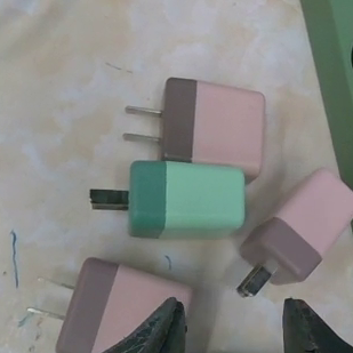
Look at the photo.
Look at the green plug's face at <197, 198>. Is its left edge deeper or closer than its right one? closer
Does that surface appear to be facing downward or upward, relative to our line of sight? upward
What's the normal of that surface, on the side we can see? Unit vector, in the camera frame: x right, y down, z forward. (0.15, -0.24, -0.96)
